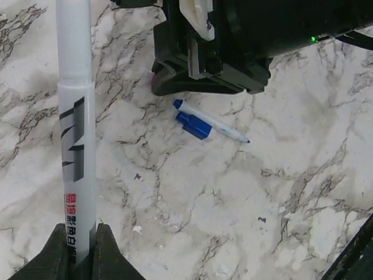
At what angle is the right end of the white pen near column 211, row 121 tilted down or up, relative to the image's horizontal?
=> 30° down
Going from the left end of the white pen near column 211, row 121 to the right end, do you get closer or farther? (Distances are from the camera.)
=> farther
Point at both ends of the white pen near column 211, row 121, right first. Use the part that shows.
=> column 249, row 143 and column 175, row 100
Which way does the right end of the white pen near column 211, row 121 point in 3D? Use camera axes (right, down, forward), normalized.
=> x=0.79, y=0.44, z=0.43
